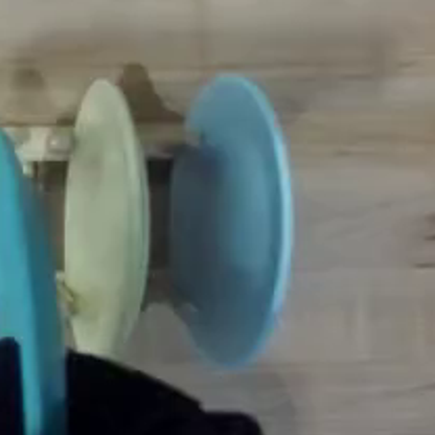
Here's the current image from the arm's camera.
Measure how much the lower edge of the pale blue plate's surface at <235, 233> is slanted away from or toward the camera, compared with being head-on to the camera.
Toward the camera by 1°.
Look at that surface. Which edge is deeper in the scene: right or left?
The left edge.
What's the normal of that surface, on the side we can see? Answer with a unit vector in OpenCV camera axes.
[-0.92, -0.01, -0.39]
